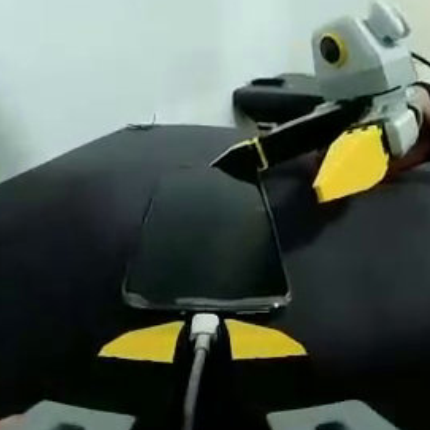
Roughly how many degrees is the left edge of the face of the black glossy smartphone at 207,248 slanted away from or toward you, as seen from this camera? 0 degrees
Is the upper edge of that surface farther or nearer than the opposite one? farther
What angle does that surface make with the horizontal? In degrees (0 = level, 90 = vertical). 1 degree
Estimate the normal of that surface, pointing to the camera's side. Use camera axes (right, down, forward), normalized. x=0.01, y=-0.88, z=-0.48
